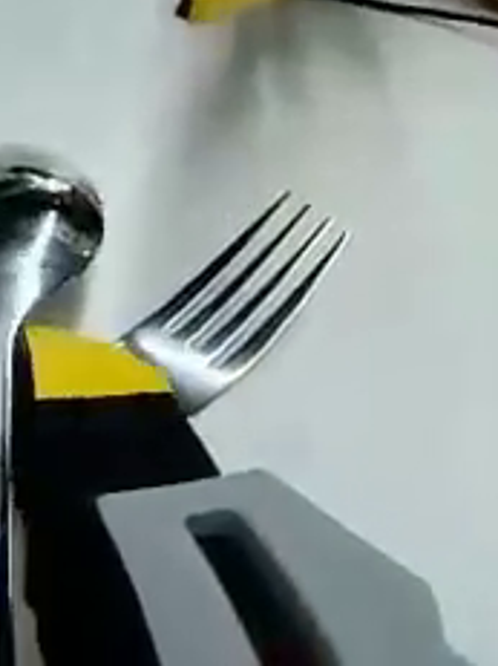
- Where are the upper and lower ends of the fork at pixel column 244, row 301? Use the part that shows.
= column 323, row 211 and column 158, row 385
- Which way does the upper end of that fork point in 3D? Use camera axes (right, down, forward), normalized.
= x=0.53, y=-0.59, z=0.60
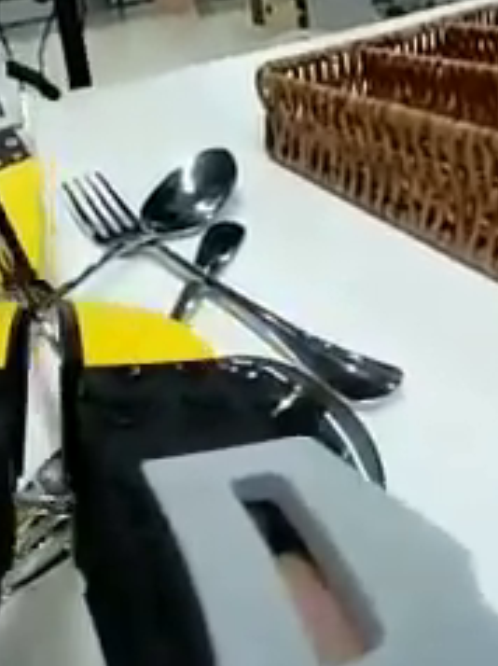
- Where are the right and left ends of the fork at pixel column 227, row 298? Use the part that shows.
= column 389, row 399 and column 66, row 187
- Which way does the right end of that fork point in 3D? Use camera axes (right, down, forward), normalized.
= x=0.62, y=0.45, z=-0.64
